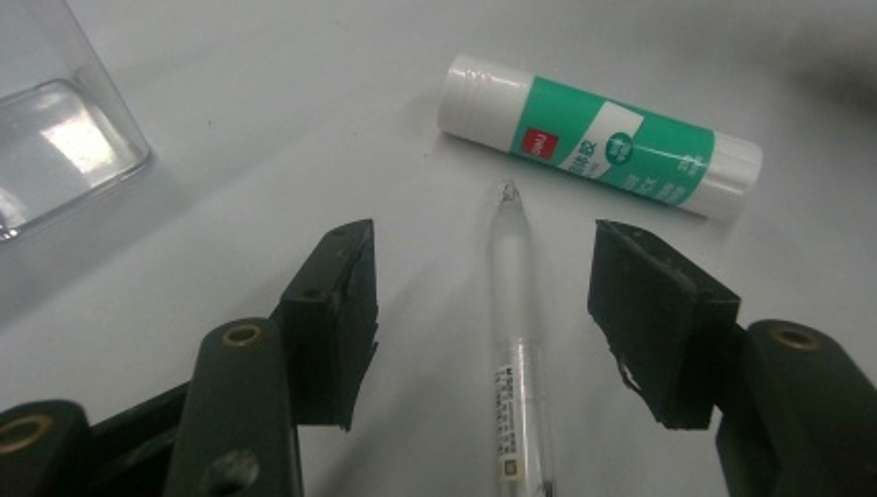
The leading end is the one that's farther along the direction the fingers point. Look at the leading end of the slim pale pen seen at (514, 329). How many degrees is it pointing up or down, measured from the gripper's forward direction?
Up by 37°.
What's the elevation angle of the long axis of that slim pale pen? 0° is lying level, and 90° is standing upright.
2°.
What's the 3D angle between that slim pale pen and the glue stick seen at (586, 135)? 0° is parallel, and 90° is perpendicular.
73°.
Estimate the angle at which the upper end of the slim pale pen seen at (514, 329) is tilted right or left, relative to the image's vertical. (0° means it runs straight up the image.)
Left by 4°.
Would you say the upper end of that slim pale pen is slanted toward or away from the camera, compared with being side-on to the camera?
Away from the camera.
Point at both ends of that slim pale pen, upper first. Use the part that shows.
(504, 181) and (525, 496)
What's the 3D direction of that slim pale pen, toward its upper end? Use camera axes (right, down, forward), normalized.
[0.03, -0.82, 0.58]
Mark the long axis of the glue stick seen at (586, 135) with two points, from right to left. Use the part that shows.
(750, 190) and (443, 87)
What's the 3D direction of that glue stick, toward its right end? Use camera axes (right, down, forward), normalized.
[0.94, 0.34, -0.08]
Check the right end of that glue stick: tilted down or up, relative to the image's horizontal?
Down.
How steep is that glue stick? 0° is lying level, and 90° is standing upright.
2°.
